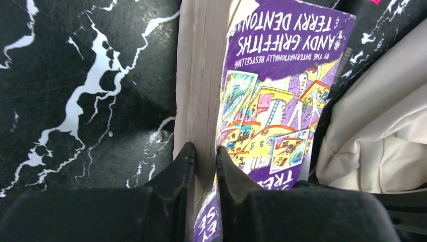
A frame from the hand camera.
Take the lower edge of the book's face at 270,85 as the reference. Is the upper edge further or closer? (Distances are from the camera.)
closer
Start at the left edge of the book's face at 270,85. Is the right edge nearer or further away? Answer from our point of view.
further away
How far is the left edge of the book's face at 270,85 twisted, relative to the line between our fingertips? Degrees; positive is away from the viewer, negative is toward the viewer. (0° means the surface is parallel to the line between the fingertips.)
-28
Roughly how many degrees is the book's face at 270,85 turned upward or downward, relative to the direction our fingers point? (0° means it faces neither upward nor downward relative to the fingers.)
24° upward
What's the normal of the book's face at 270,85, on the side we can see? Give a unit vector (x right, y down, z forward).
[0.48, 0.38, -0.79]
